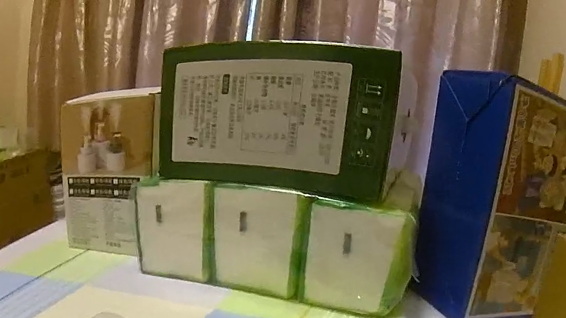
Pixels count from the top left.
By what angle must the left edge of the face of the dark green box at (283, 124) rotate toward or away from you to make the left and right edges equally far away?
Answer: Turn it toward me by 19 degrees.
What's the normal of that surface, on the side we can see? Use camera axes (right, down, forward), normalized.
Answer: [-0.32, 0.09, -0.94]
